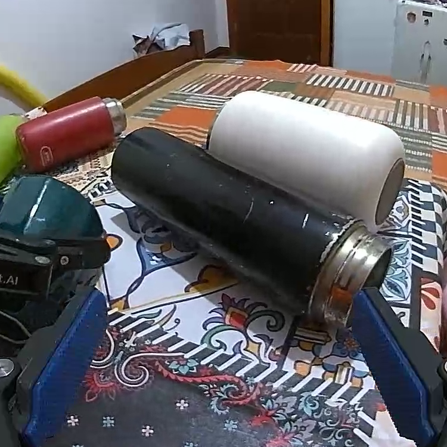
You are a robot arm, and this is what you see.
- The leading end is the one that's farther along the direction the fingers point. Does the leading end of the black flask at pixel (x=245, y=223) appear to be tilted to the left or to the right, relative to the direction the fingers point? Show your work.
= Ends: left (x=116, y=148); right (x=374, y=296)
Axis, right to left (right, down, forward): (-0.69, -0.42, 0.58)
Fingers: (0.01, -0.32, 0.95)
Result: left
